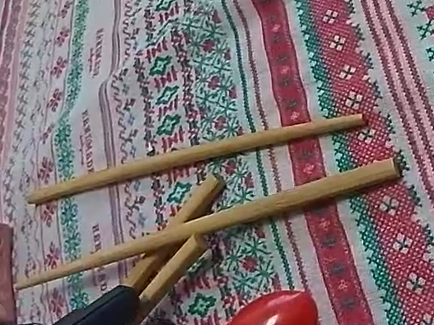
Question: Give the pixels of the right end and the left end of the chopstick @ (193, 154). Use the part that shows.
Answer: (365, 118) and (26, 199)

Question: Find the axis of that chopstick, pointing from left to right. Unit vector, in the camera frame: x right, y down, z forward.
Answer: x=0.77, y=-0.16, z=-0.61

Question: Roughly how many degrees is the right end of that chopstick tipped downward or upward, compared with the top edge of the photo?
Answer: 13° up.

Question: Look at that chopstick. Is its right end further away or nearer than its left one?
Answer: Nearer.

